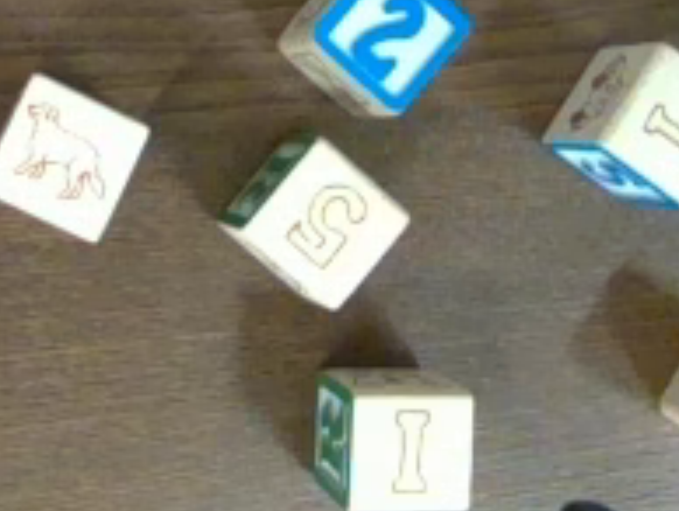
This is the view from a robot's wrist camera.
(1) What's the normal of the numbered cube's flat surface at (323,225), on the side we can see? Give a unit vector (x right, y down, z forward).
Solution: x=0.27, y=0.11, z=-0.96
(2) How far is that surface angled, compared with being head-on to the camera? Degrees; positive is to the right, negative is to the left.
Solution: 15
